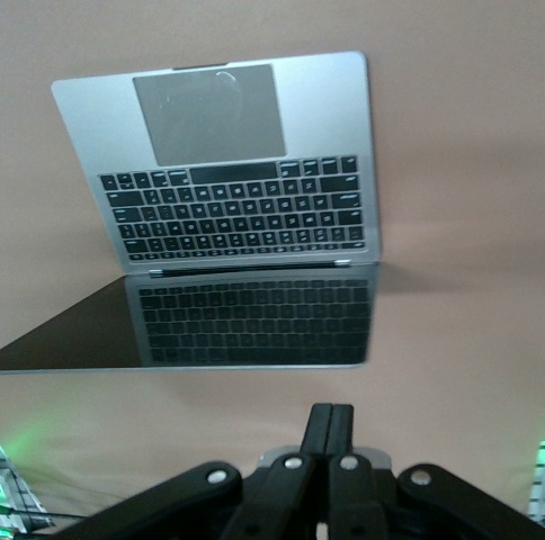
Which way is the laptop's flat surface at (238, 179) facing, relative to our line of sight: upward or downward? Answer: down
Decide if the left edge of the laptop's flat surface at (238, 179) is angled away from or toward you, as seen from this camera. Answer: away
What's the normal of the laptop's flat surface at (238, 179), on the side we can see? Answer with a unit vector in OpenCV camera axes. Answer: x=-0.25, y=0.46, z=-0.85
